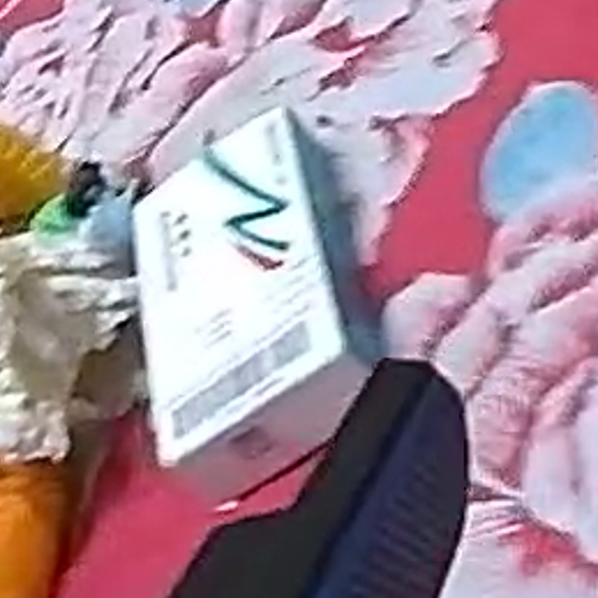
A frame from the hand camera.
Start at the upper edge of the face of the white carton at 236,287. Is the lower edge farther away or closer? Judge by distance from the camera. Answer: closer
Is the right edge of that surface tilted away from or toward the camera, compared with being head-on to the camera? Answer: toward
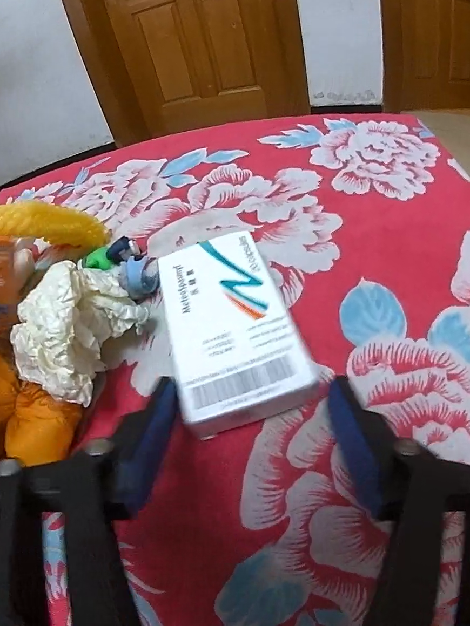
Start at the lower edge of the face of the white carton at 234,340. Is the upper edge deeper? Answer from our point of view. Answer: yes
